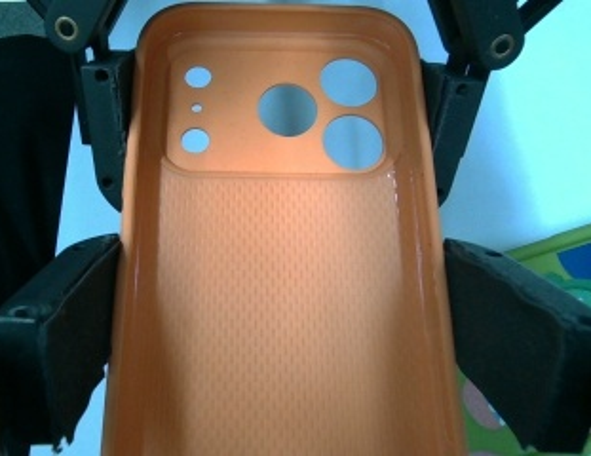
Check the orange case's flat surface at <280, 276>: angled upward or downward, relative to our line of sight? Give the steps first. Normal (right, down, forward): (0.15, -0.28, -0.95)
Result: Upward
